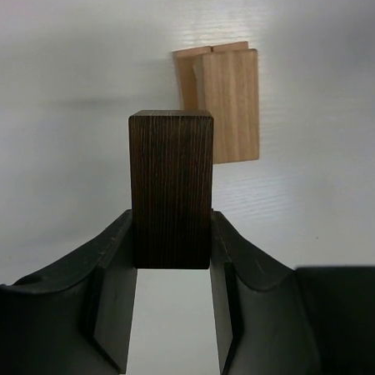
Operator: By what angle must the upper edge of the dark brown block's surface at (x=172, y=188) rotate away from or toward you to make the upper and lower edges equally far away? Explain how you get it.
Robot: Normal (right, down, forward): x=0.00, y=0.33, z=-0.94
Result: turn it 20 degrees away from me
